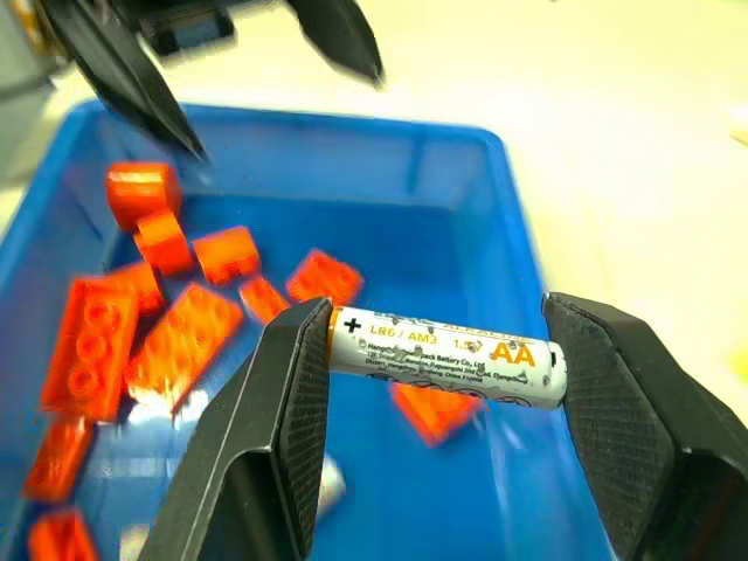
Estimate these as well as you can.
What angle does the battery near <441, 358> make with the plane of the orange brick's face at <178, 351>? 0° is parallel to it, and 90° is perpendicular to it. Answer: 11 deg
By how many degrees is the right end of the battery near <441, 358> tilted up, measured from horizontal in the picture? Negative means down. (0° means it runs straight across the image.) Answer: -11
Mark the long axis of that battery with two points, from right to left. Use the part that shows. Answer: <566, 383> and <327, 336>
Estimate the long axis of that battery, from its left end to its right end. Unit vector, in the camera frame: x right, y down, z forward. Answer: [0.98, 0.18, -0.13]
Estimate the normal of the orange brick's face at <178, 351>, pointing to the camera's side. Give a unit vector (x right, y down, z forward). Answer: [0.17, -0.49, -0.85]
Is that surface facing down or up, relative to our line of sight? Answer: Up
